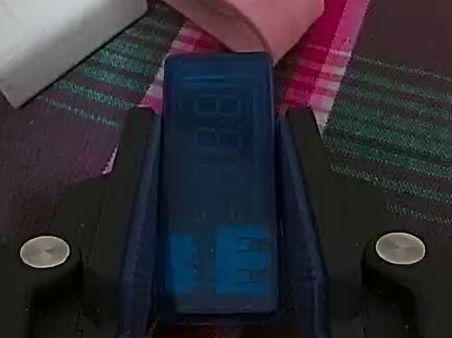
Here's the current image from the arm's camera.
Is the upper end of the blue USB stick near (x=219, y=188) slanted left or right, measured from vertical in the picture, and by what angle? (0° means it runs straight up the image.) 2° left
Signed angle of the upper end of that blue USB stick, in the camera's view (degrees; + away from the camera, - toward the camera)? 15
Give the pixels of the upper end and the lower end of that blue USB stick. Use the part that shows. (x=214, y=54) and (x=224, y=321)
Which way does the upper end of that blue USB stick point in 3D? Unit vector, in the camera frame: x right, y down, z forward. [-0.04, -0.96, 0.28]
